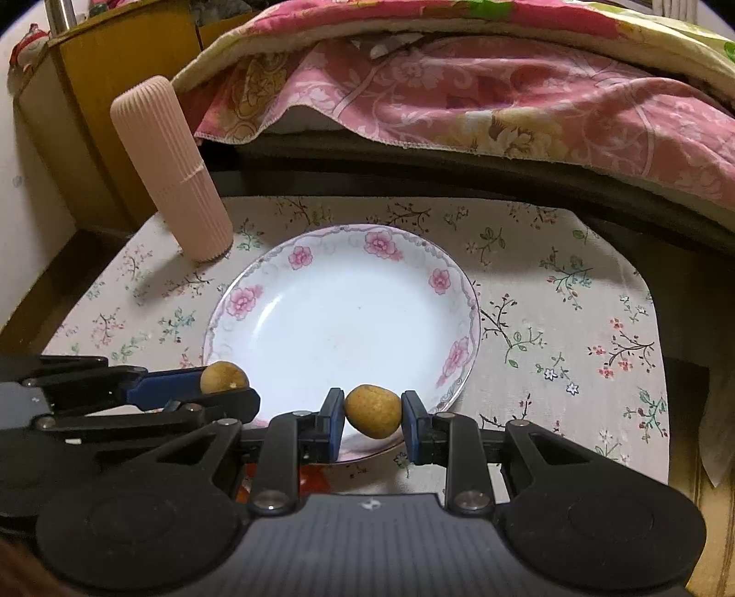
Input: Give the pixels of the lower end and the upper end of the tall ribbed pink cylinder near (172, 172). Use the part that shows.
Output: (217, 256) and (134, 87)
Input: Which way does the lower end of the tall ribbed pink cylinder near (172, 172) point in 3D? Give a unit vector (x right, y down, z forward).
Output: x=0.12, y=0.62, z=0.77
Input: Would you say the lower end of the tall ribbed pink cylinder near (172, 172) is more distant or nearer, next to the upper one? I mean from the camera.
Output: more distant
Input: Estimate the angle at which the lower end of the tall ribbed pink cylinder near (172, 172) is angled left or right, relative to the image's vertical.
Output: 26° right
